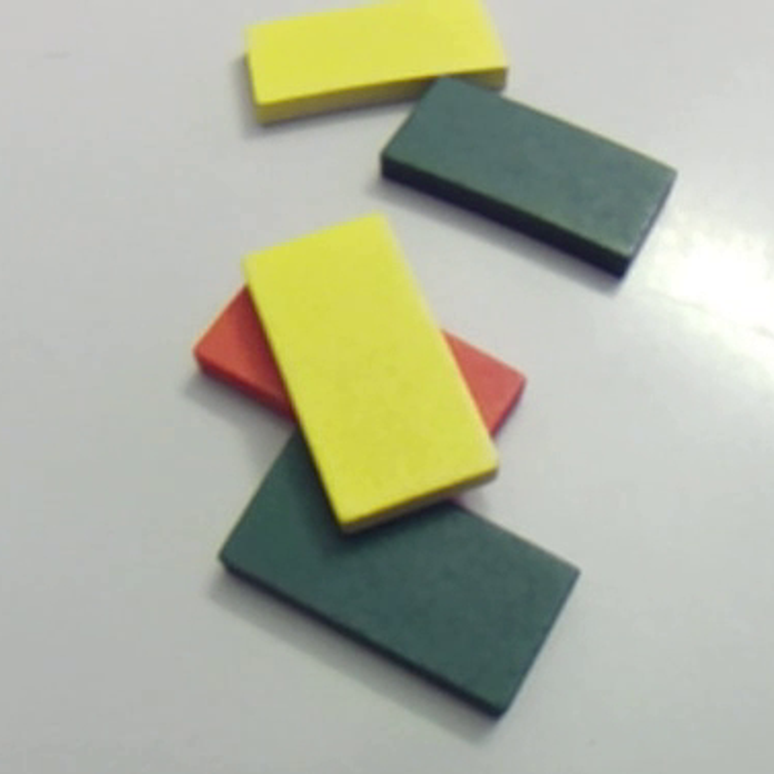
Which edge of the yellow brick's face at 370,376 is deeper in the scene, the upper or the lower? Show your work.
Normal (right, down, forward): x=-0.03, y=-0.42, z=-0.90
Result: The upper edge.
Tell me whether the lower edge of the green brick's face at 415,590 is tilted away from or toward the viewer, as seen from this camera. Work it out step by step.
Normal (right, down, forward): x=-0.02, y=-0.42, z=-0.91
Result: Toward the viewer.
